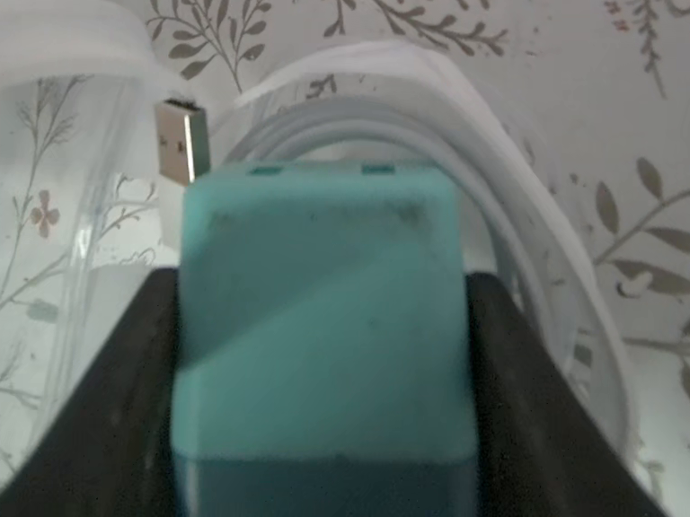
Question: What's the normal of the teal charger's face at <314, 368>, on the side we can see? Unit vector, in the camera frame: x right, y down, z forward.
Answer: (0.01, 0.25, -0.97)

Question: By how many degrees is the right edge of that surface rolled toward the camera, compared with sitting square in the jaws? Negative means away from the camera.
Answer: 1

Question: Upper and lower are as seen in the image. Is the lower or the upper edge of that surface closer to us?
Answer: The upper edge

